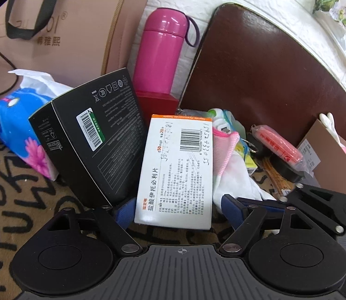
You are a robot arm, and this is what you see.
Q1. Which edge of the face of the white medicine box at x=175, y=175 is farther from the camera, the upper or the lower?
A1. The upper edge

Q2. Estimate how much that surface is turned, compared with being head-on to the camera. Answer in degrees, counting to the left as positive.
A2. -2

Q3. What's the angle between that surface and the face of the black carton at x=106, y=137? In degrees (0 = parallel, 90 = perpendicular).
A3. 65 degrees

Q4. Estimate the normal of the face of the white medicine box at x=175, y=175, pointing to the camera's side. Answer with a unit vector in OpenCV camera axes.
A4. (0.02, -0.42, -0.91)

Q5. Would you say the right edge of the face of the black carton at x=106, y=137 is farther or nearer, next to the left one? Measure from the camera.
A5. Farther

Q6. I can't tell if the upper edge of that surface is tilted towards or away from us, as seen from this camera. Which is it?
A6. Away from us

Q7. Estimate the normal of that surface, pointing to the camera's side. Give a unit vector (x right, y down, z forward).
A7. (0.92, -0.11, -0.38)

